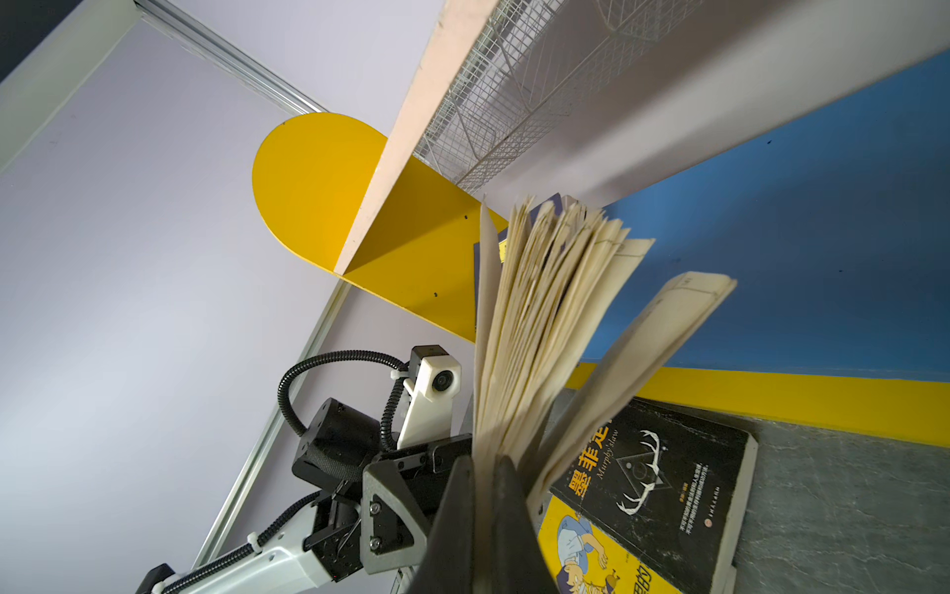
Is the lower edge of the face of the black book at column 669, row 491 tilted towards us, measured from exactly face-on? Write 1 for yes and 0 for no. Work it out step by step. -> Normal (right, down, forward): [-0.76, -0.54, -0.37]
Result: 1
